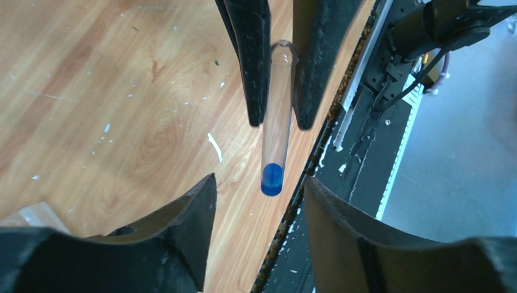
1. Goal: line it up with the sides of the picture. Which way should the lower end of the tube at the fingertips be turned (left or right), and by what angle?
Turn it right by 6 degrees
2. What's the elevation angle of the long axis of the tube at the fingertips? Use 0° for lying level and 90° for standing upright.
47 degrees
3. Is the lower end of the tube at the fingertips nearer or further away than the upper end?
Further away
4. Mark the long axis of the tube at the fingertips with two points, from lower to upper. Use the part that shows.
(269, 196) and (287, 40)
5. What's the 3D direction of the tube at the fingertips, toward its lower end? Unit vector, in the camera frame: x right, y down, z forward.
(-0.03, 0.70, 0.72)
